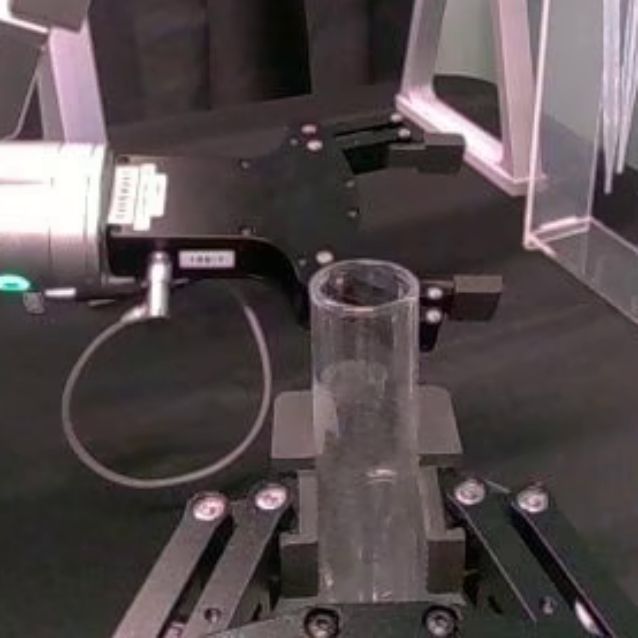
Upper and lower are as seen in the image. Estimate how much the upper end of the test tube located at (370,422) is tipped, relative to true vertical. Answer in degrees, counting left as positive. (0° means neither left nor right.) 0
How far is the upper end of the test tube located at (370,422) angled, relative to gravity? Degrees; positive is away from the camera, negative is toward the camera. 20
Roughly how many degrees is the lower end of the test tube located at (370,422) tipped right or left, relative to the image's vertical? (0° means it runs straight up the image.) 0 degrees
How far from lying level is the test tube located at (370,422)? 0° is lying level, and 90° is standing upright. 70 degrees
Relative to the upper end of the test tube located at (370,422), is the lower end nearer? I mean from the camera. No
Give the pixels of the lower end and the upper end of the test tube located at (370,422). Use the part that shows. (370,602) and (370,261)
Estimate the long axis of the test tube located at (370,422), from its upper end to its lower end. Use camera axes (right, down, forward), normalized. [0.00, 0.96, 0.28]
